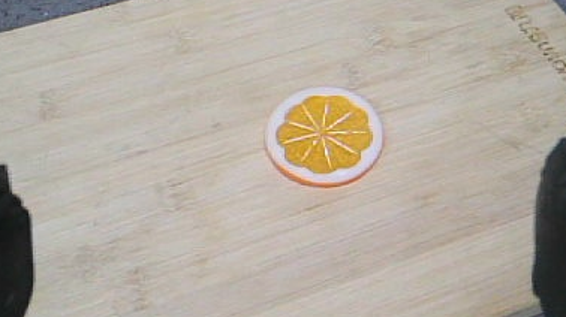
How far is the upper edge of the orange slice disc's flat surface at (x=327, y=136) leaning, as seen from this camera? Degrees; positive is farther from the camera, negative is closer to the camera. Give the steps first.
Normal (right, down, forward): x=-0.03, y=-0.57, z=-0.82
Result: 37
